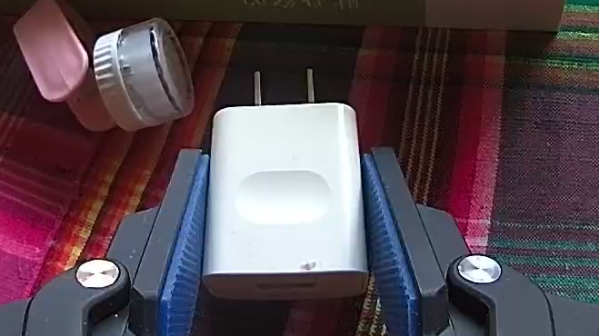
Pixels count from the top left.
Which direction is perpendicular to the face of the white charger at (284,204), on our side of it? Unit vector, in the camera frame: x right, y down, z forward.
[-0.04, -0.43, -0.90]
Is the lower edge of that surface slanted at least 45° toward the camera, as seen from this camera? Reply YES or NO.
NO
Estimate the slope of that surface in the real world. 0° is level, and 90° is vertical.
9°.
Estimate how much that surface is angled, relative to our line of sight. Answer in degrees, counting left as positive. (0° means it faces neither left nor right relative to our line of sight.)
4
